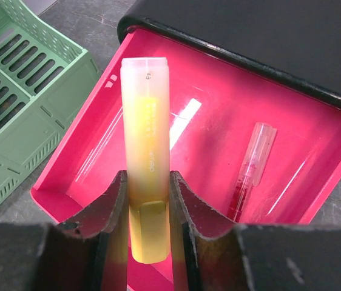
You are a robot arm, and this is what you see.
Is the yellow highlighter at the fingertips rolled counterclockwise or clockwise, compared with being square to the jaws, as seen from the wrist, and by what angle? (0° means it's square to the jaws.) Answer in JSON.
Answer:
{"direction": "counterclockwise", "degrees": 2}
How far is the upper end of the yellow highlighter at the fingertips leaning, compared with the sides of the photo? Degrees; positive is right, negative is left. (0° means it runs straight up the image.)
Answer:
-2
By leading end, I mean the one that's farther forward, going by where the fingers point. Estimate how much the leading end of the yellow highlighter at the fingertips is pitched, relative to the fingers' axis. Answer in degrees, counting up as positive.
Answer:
56
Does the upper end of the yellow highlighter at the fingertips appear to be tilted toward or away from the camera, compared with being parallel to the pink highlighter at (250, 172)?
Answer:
toward
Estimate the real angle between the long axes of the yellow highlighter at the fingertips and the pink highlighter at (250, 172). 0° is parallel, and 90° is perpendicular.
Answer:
26 degrees
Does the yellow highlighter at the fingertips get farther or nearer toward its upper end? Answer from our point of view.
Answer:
nearer
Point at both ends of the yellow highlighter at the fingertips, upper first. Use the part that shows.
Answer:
(143, 57) and (151, 263)
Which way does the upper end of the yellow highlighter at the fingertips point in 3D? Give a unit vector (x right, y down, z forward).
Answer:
x=-0.01, y=-0.96, z=-0.28
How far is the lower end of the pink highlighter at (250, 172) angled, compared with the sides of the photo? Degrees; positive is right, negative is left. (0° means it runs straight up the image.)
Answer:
-21
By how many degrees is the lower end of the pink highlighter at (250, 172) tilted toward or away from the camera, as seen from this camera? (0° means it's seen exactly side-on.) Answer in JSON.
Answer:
{"direction": "none", "degrees": 0}
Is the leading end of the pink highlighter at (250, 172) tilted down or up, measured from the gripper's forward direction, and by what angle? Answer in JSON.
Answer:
{"direction": "up", "degrees": 41}
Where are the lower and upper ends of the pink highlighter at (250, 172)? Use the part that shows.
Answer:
(232, 220) and (268, 124)
